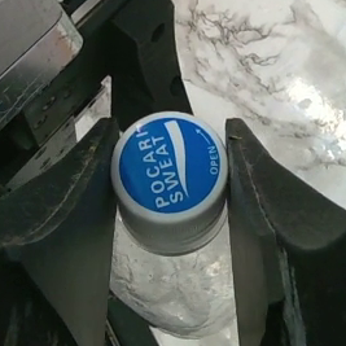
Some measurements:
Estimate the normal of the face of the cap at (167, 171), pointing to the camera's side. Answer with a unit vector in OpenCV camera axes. x=-0.03, y=-0.33, z=-0.94
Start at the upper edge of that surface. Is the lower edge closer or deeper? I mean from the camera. Closer.
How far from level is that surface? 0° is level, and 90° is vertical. 27°.
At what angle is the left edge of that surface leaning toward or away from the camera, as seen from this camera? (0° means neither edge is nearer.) Away by 2°.
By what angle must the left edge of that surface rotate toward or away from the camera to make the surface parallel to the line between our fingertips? Turn it away from the camera by 1°.
